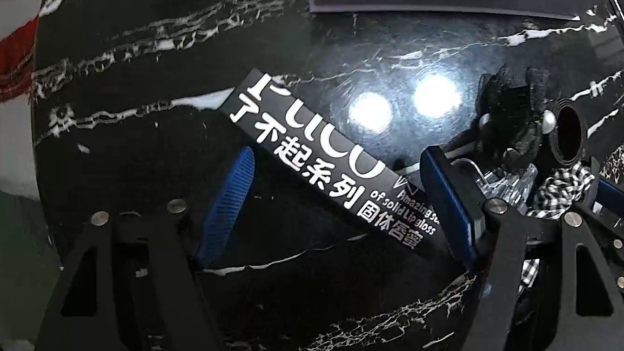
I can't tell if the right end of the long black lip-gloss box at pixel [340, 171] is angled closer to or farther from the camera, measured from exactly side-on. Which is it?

farther from the camera

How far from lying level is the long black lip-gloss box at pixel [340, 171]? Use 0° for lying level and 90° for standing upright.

2 deg

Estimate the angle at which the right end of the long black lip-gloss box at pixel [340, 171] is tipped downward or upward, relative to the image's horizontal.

38 deg downward

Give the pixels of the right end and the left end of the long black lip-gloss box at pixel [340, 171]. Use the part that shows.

[448, 247] and [238, 84]

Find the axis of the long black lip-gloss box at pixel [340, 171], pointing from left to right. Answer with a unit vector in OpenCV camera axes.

(0.77, 0.62, 0.12)

